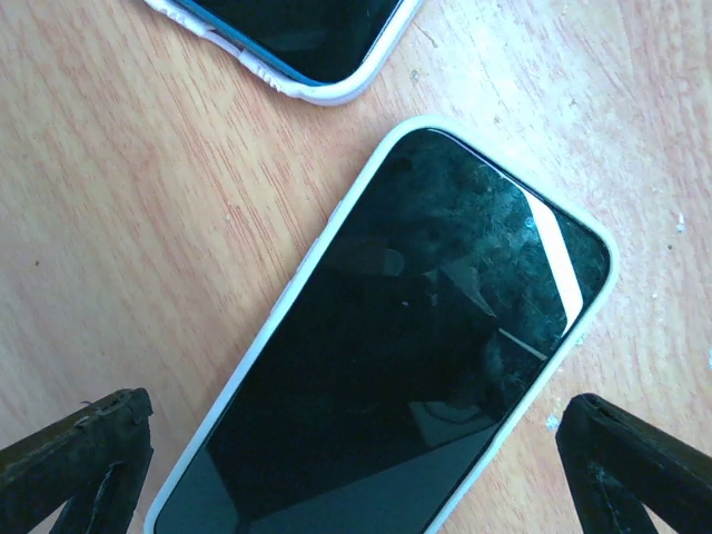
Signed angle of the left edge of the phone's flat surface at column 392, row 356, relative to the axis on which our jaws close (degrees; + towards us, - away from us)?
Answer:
3
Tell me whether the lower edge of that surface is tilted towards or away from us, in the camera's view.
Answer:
Away.
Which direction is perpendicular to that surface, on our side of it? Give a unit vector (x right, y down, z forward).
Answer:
x=0.04, y=0.18, z=-0.98
